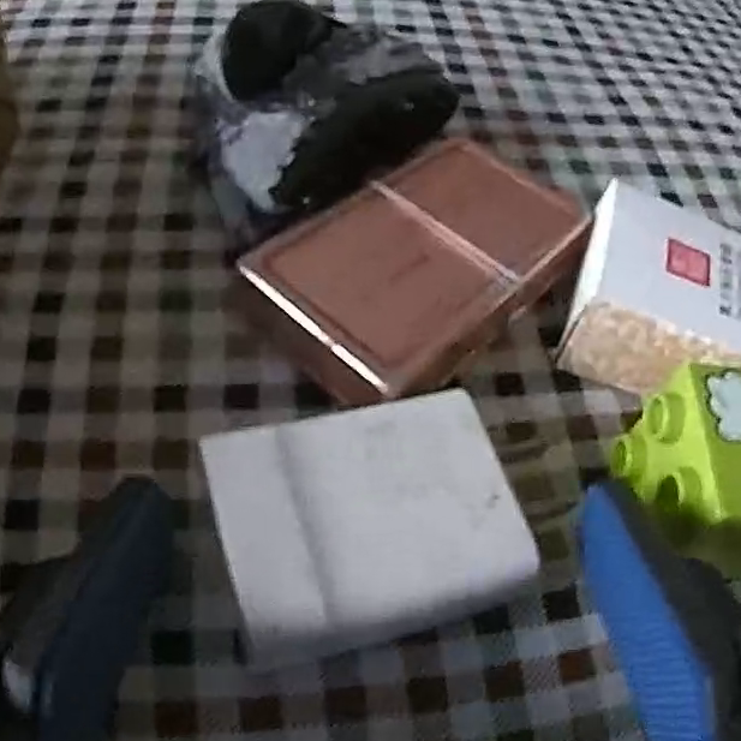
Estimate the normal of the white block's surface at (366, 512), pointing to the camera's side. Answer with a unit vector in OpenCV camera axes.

(0.15, -0.56, -0.81)

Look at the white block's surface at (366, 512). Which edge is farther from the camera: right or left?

The right edge.

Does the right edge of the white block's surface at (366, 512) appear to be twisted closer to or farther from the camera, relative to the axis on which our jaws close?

Farther from the camera.

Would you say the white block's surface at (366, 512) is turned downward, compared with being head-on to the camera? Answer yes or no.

No.

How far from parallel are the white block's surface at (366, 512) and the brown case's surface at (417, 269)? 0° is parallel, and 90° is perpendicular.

1 deg.

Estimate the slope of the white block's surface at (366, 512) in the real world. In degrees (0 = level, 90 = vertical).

0 deg.

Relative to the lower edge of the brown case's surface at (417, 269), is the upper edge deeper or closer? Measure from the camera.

Deeper.

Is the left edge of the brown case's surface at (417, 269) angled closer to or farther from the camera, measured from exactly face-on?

Closer to the camera.

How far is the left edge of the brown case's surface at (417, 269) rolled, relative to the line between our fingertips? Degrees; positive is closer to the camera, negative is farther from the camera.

7

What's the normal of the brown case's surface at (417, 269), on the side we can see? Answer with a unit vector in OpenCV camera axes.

(0.13, -0.57, -0.81)

